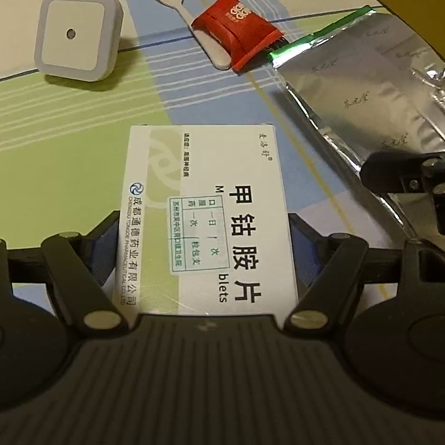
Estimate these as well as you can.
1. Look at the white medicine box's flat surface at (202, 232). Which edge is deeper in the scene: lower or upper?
upper
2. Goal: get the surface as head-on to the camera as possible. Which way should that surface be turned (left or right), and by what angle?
0 degrees
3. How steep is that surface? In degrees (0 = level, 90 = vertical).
3 degrees
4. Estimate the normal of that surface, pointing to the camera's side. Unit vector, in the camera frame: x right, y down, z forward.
(0.05, -0.37, -0.93)
